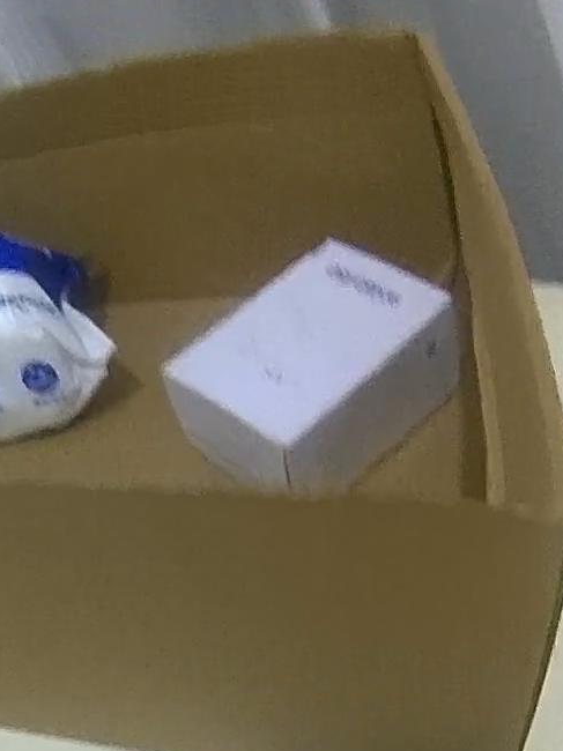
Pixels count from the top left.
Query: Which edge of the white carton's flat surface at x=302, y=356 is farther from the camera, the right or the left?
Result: the left edge
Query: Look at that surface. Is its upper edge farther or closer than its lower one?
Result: farther
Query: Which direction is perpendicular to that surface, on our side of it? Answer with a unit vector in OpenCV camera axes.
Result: x=-0.15, y=-0.73, z=-0.67
